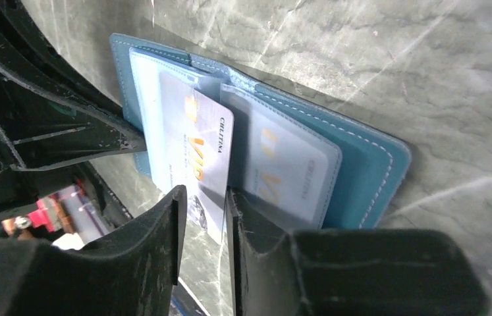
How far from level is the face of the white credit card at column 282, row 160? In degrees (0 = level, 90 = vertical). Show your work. Normal (right, down, forward): x=-0.69, y=0.33, z=-0.65
Up: x=-0.67, y=0.39, z=-0.63
Result: 4 degrees
